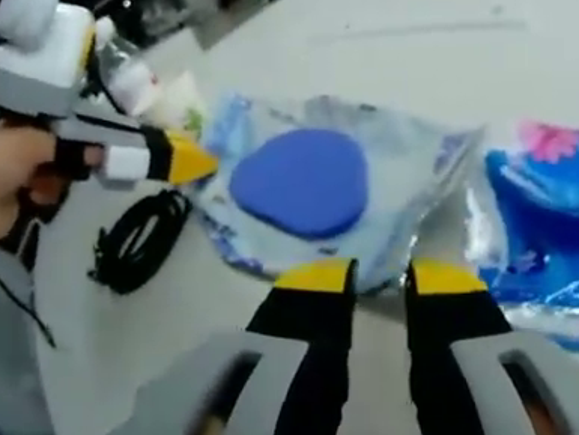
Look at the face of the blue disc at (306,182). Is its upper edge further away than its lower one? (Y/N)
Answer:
Y
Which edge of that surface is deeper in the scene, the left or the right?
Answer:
The left edge
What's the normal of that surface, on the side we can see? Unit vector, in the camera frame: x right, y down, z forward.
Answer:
(-0.52, -0.52, -0.68)
